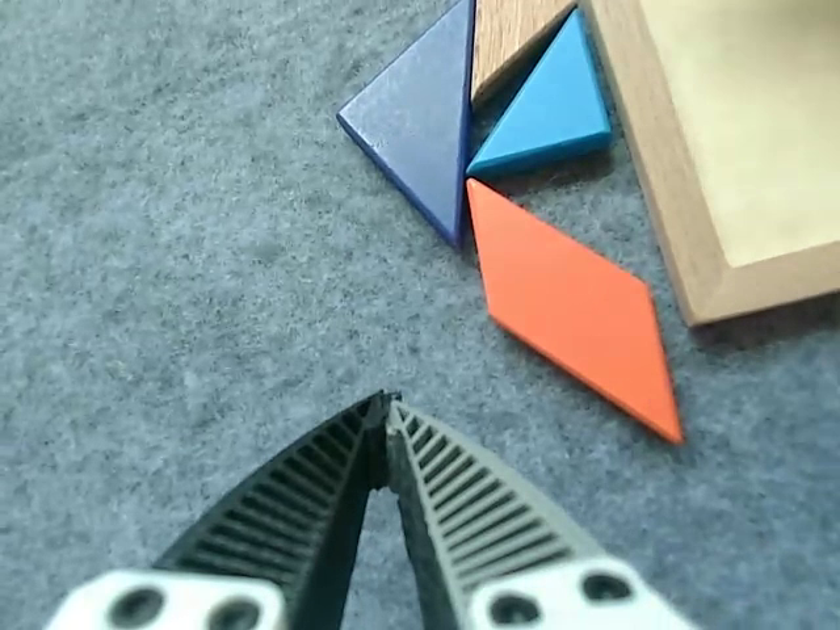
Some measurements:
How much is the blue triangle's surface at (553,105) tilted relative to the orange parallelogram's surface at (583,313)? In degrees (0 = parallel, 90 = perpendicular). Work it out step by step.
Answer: Normal (right, down, forward): (-0.23, -0.19, -0.95)
Other normal: (-0.24, -0.13, -0.96)
Result: 3°
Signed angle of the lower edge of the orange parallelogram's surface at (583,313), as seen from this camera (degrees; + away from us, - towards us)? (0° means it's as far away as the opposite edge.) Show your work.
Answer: Normal (right, down, forward): (-0.24, -0.13, -0.96)
Result: -8
